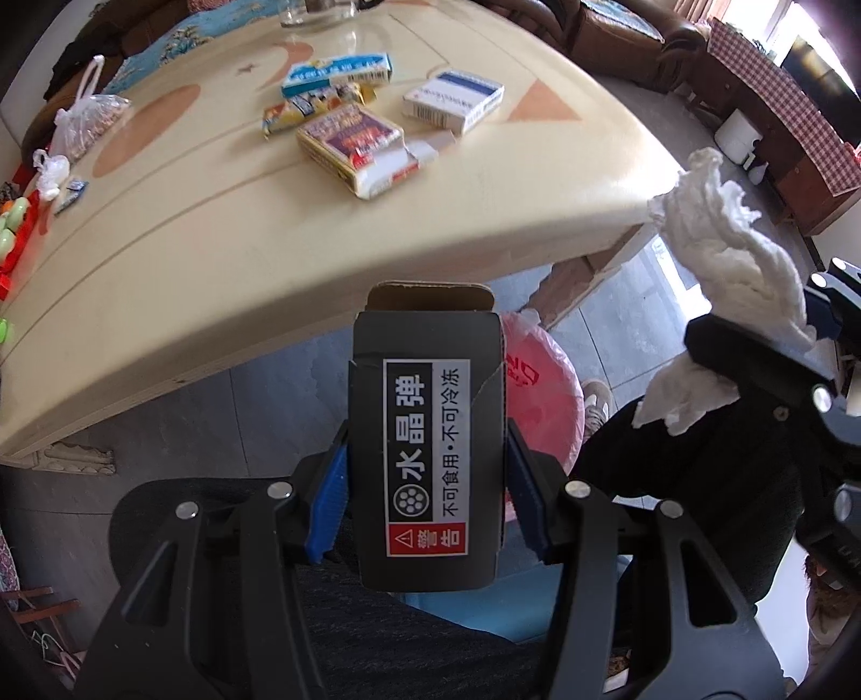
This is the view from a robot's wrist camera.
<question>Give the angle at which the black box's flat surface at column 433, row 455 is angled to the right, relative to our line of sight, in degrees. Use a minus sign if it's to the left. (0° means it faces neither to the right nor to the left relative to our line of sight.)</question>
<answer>3</answer>
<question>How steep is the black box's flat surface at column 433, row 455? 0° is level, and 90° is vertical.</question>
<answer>9°.</answer>
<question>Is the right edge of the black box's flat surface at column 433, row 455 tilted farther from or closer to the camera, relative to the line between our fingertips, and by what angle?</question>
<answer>2° farther from the camera.</answer>
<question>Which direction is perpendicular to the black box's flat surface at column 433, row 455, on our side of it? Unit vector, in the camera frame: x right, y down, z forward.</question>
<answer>x=0.05, y=-0.12, z=-0.99</answer>
